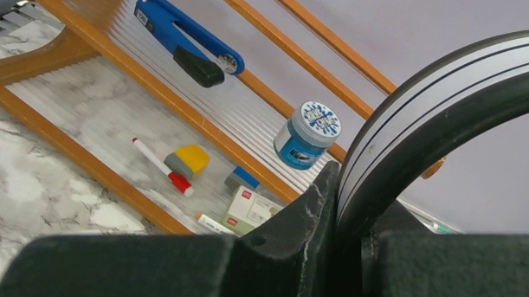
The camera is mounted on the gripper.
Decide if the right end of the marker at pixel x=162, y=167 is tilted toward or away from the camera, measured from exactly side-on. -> toward
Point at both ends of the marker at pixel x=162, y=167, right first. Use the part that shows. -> x=192, y=194 and x=132, y=139
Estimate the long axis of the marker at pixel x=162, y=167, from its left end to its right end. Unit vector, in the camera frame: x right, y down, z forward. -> x=0.72, y=0.66, z=-0.21
